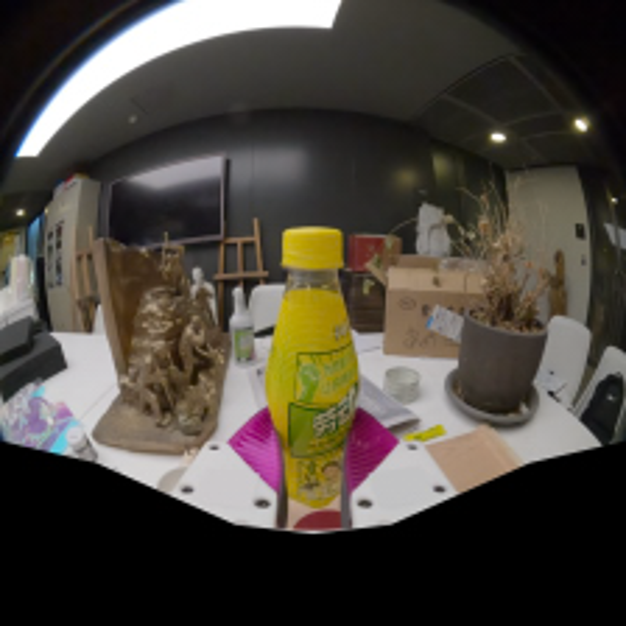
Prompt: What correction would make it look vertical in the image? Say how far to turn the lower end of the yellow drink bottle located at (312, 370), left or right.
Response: 0 degrees

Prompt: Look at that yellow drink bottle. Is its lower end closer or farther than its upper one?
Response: farther

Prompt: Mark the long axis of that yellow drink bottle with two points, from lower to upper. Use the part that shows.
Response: (312, 507) and (313, 230)

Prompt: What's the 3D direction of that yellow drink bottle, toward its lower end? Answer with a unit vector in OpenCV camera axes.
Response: (0.00, 0.99, 0.16)

